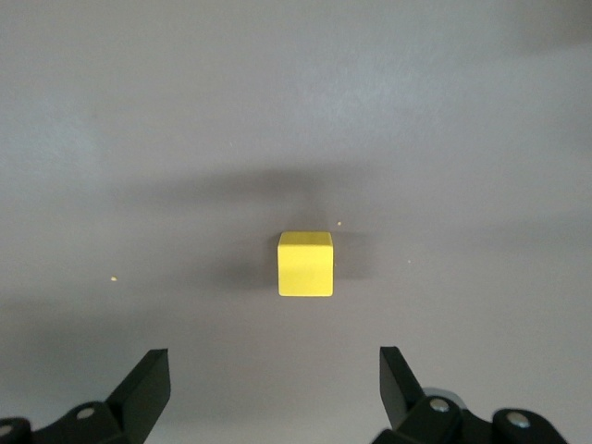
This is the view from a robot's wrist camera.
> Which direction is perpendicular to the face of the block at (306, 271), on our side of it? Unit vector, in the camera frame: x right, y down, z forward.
[-0.13, 0.20, -0.97]
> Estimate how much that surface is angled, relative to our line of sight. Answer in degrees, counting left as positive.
6
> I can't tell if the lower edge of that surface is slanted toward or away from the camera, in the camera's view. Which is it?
away
